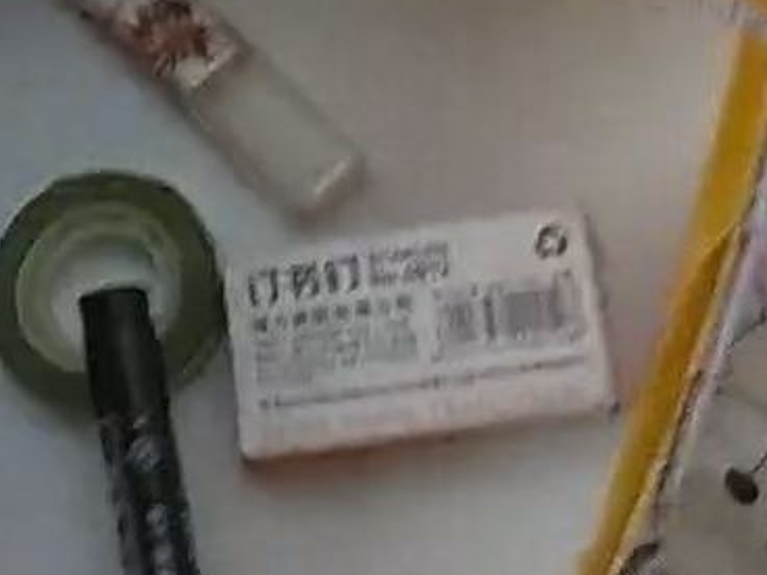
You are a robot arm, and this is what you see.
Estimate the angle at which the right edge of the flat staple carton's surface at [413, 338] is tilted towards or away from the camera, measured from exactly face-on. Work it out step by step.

Normal (right, down, forward): x=-0.12, y=-0.26, z=-0.96
Result: towards by 6°

